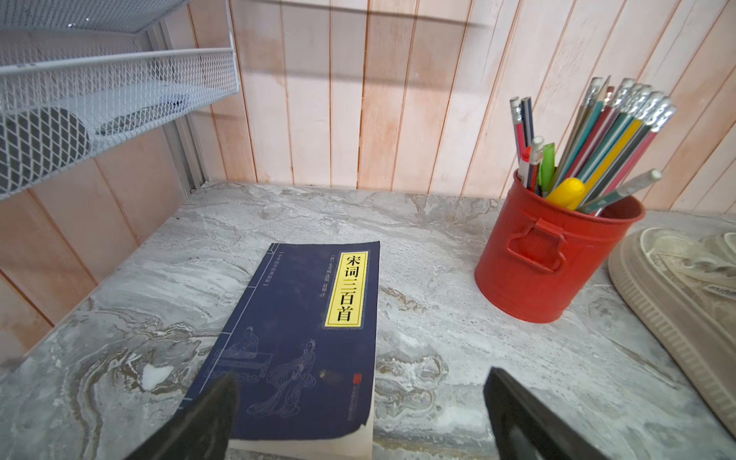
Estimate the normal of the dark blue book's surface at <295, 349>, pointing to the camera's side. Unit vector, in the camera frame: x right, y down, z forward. [0.00, -0.83, -0.55]
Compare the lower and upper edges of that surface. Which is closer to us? Lower
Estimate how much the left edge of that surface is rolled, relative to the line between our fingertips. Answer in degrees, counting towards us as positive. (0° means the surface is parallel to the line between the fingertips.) -1
